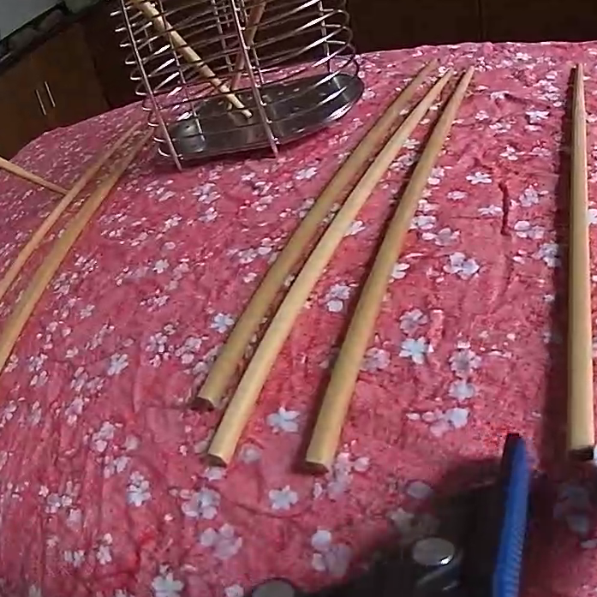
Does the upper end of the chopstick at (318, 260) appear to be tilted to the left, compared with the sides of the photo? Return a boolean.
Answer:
false
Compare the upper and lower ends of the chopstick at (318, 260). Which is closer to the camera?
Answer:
lower
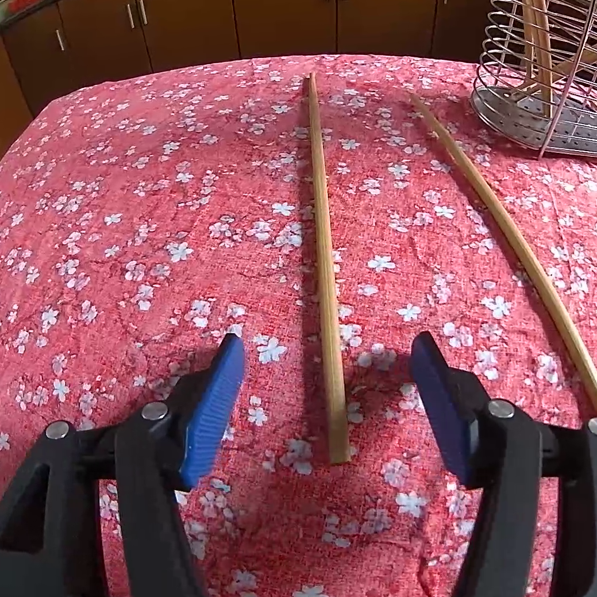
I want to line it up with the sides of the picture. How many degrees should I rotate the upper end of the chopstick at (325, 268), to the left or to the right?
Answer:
turn it right by 4°
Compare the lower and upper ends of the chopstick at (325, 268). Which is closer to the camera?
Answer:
lower
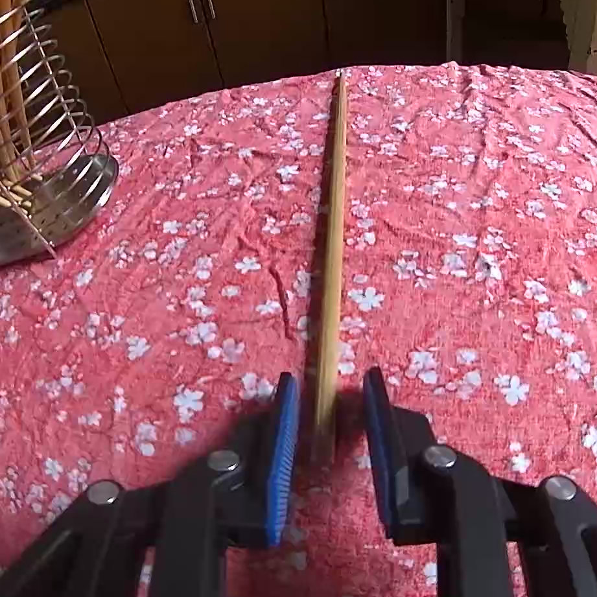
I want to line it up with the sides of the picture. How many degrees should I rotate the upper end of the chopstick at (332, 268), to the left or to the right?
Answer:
turn it left by 3°
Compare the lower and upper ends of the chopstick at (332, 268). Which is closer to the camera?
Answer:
lower
